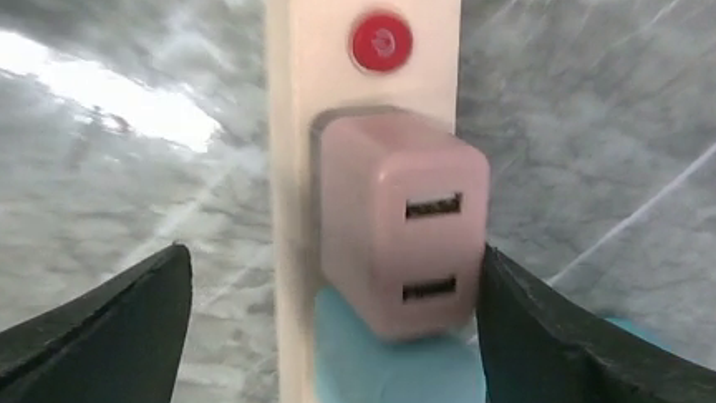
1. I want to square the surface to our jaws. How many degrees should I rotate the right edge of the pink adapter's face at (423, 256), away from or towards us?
Turn it towards us by 17 degrees
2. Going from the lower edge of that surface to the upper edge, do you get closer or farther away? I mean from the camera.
Closer
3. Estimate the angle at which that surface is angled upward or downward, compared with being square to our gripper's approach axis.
Upward by 31 degrees
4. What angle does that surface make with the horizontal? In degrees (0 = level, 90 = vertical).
17 degrees
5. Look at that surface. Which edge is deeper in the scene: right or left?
The right edge
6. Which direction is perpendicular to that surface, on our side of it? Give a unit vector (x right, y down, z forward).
[0.29, 0.34, -0.89]
